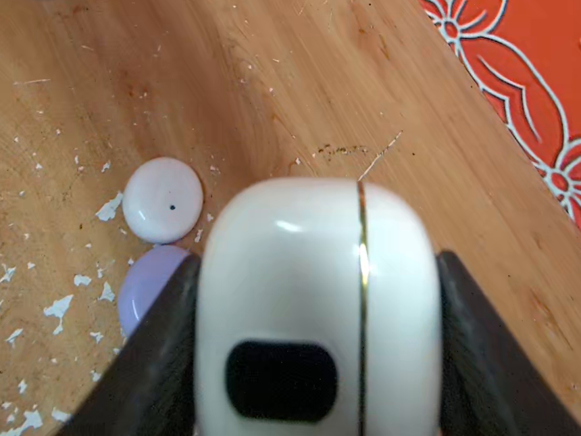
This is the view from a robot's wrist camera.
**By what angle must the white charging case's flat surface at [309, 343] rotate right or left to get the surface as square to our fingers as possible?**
Turn it right by 1 degree

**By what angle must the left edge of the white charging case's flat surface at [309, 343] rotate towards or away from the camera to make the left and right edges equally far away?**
Turn it towards the camera by 1 degree

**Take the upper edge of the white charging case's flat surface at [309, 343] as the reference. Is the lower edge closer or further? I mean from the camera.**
Further

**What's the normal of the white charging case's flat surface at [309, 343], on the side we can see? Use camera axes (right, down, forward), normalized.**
(-0.06, 0.30, -0.95)

